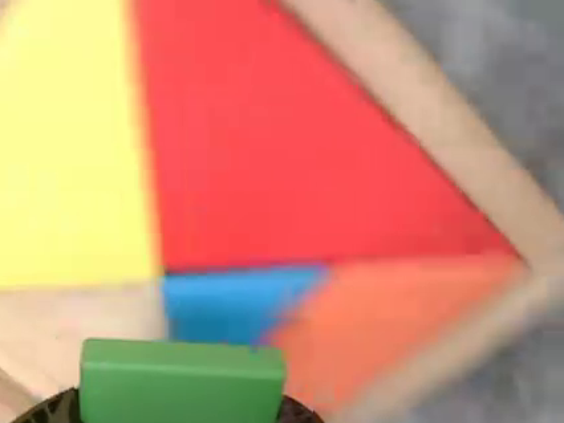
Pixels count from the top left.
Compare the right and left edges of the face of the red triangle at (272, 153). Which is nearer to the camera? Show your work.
Normal (right, down, forward): (0.18, 0.37, -0.91)
Result: the left edge

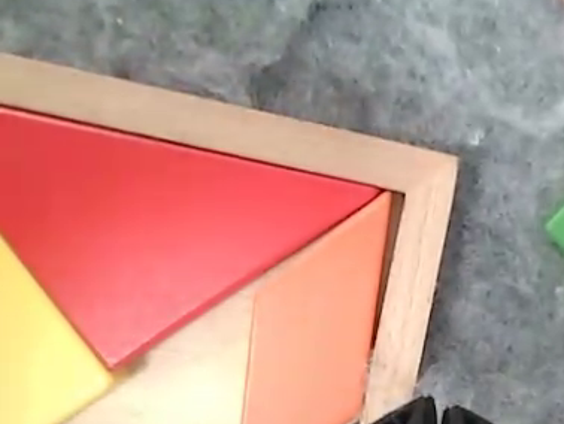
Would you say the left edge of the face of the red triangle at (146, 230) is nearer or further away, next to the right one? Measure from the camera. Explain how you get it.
Normal (right, down, forward): (-0.19, 0.02, -0.98)
Result: further away

